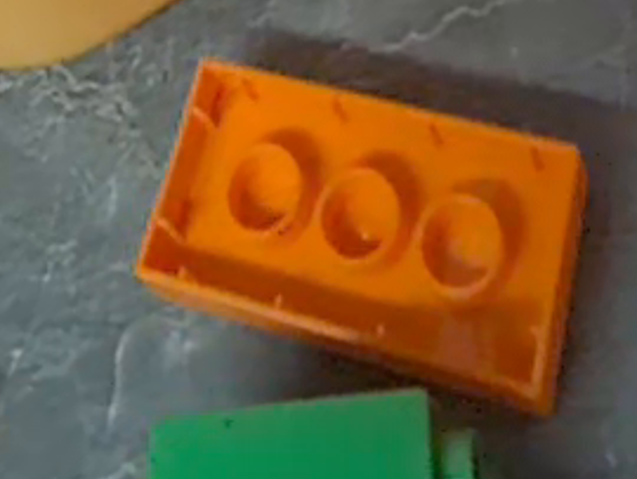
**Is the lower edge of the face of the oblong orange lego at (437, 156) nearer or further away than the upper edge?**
Nearer.

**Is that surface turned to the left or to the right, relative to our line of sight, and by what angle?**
15° left.

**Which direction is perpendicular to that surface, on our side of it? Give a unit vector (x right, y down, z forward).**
[-0.31, -0.27, -0.91]

